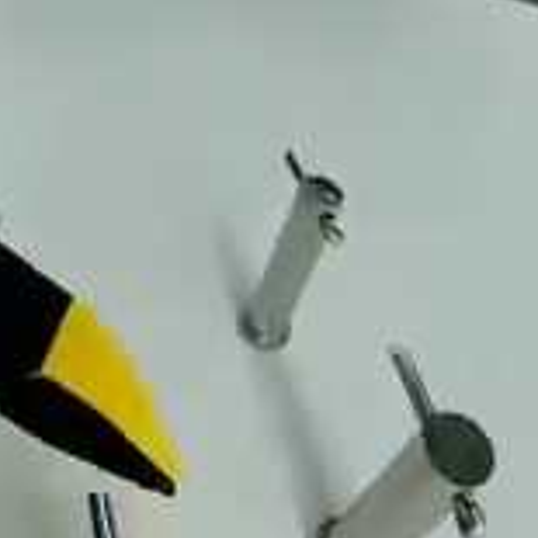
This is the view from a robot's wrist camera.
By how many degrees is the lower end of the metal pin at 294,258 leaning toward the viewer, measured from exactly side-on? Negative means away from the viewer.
-41
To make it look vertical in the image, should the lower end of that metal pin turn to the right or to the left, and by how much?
Turn it 25 degrees right.
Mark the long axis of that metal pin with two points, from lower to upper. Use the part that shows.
253,344 and 333,172
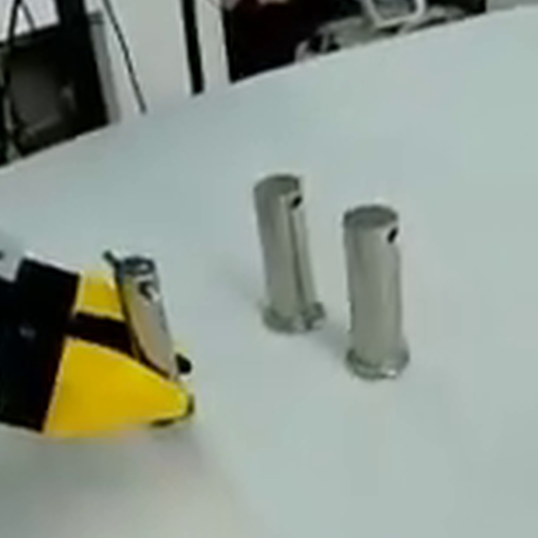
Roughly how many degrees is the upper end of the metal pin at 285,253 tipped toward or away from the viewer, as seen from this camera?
28 degrees toward.
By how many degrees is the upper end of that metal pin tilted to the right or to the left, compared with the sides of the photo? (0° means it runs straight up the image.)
8 degrees left.
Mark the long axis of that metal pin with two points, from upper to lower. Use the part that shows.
275,174 and 296,332
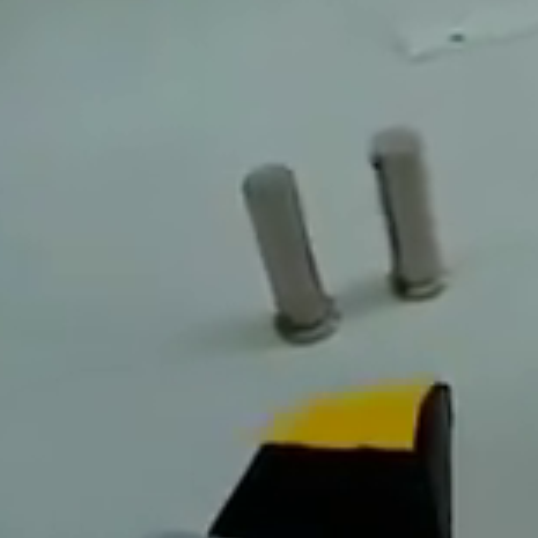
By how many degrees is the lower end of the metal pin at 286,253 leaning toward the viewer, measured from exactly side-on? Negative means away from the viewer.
-34
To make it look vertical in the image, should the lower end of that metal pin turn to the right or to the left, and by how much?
Turn it 16 degrees left.
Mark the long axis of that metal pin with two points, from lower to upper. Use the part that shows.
313,340 and 263,166
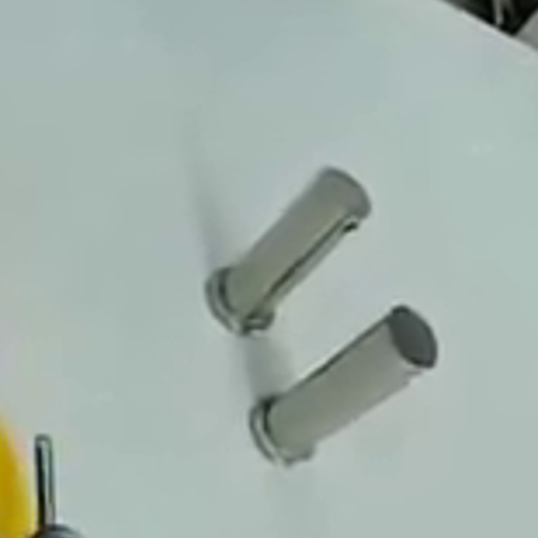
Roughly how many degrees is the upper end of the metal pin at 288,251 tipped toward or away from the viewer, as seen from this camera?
37 degrees toward.
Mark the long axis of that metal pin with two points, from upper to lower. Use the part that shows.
354,180 and 220,321
